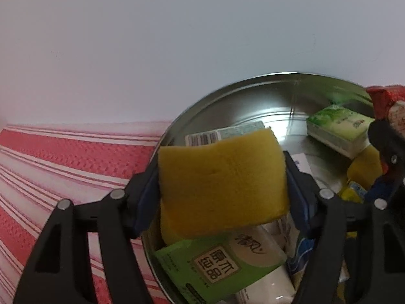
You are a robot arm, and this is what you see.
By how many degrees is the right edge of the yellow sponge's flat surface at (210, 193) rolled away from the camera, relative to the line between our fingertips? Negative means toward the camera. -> -8
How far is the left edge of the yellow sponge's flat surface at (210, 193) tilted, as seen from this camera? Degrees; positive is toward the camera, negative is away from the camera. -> -12
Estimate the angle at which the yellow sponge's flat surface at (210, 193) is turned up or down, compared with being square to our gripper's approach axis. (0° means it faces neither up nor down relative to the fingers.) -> Up by 36 deg.
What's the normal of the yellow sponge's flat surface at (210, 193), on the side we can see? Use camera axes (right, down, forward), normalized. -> (-0.24, -0.14, -0.96)
